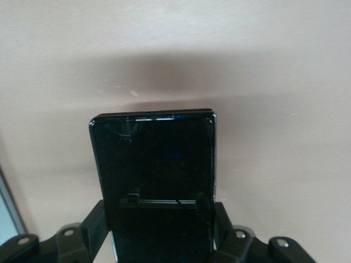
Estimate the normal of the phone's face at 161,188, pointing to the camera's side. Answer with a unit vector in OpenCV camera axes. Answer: [-0.03, 0.31, -0.95]
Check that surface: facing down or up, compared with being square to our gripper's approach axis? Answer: down
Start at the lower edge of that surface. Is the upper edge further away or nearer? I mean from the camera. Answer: nearer
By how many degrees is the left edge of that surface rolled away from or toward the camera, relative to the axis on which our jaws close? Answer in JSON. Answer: {"direction": "away", "degrees": 2}
